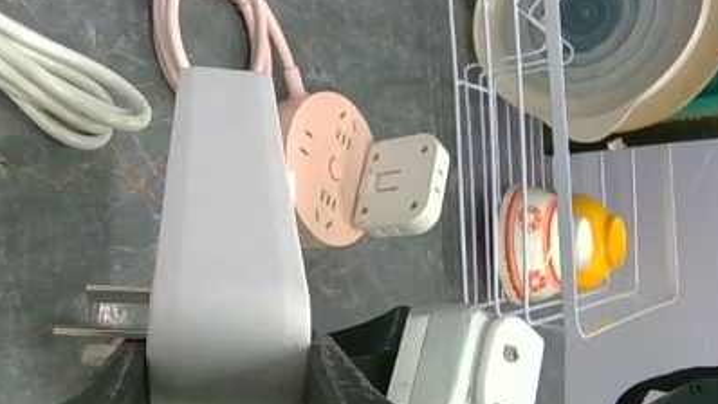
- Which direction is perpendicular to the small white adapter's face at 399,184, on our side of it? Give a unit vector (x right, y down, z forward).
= x=-0.55, y=-0.44, z=-0.71
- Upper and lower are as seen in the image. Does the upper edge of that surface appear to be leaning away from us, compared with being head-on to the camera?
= Yes
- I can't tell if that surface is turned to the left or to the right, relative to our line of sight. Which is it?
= Left
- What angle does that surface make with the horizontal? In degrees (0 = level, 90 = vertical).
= 89 deg
